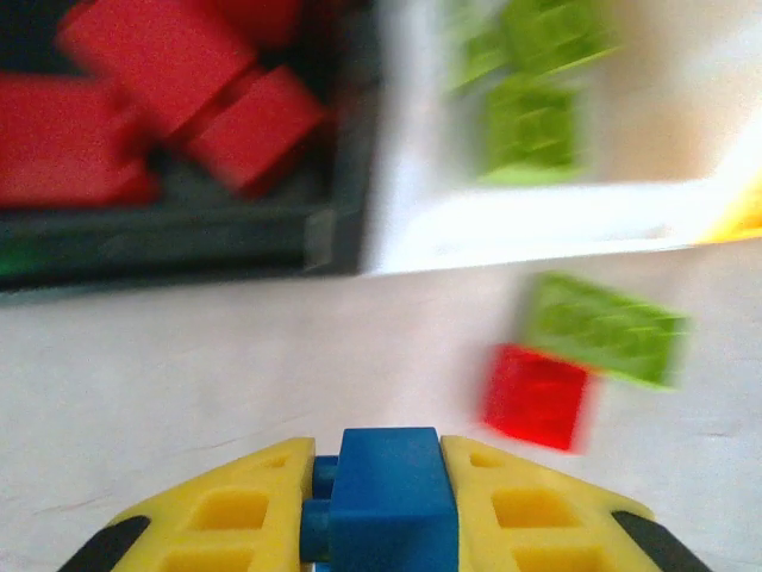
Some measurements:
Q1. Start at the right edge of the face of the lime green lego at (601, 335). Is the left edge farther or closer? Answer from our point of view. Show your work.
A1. Normal (right, down, forward): (0.22, -0.06, -0.97)
Result: closer

